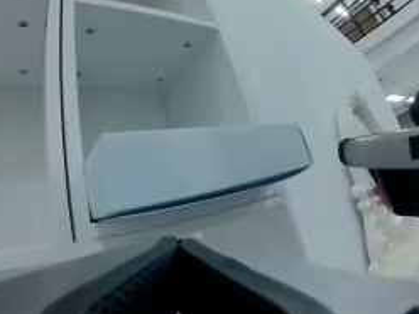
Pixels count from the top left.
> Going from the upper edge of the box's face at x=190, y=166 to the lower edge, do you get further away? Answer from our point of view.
no
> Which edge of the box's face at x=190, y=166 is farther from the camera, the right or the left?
right
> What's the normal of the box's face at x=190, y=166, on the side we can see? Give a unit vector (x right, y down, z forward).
[0.50, -0.28, -0.82]
